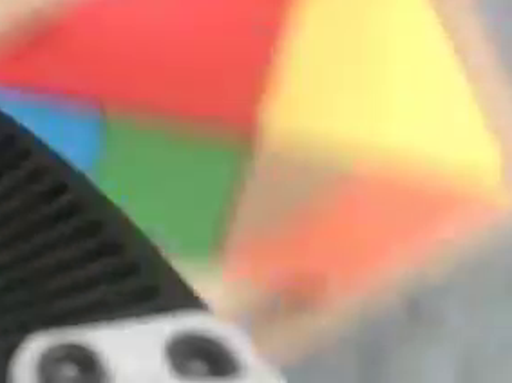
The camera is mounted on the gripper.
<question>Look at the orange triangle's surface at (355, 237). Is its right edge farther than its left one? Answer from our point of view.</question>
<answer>yes</answer>
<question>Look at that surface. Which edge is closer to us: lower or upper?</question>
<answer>upper</answer>
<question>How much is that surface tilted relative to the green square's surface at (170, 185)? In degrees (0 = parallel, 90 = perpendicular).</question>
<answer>5°</answer>
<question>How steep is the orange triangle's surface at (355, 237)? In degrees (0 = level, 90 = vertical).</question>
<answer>7°</answer>
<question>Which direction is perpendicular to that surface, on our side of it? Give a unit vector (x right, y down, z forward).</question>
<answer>(0.43, 0.55, -0.71)</answer>
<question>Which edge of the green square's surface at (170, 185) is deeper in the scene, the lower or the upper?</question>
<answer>lower</answer>
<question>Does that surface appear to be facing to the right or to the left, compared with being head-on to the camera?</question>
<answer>right</answer>
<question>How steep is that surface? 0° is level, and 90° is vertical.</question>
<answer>3°</answer>
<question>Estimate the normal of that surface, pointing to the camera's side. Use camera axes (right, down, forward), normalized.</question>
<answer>(0.42, 0.49, -0.76)</answer>
